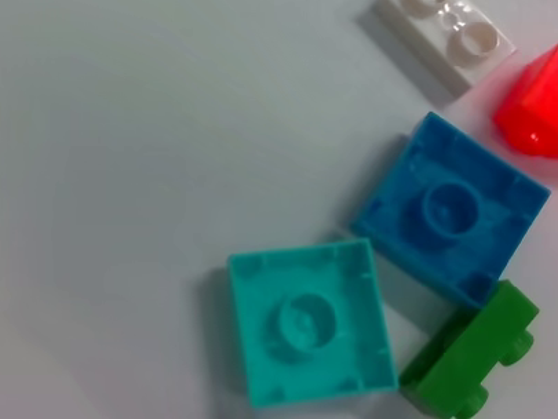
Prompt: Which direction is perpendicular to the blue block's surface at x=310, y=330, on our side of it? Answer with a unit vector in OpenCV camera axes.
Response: (0.10, -0.17, -0.98)

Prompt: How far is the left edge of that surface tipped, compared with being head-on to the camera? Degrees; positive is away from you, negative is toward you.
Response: -8

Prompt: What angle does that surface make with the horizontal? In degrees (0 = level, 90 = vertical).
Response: 4°

